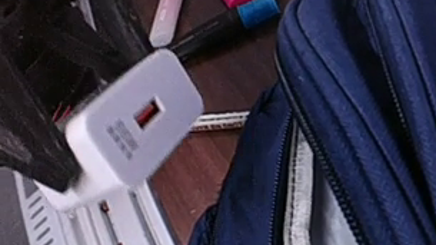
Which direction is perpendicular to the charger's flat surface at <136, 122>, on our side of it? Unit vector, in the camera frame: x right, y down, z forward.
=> (0.67, -0.28, -0.68)
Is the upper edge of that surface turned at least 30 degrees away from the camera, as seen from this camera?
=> No.
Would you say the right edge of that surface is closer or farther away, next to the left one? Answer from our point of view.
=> Farther away.
